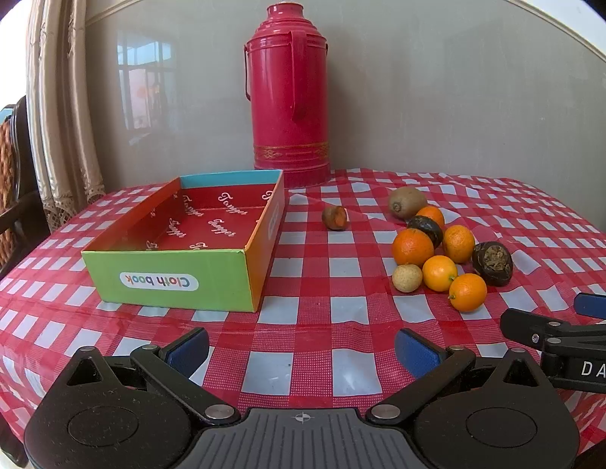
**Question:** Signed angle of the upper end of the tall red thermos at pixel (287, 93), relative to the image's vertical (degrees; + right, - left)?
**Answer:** -4

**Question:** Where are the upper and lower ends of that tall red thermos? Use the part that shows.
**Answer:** (280, 2) and (294, 187)

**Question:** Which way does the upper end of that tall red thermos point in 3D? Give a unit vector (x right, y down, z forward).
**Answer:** x=-0.06, y=-0.88, z=-0.46

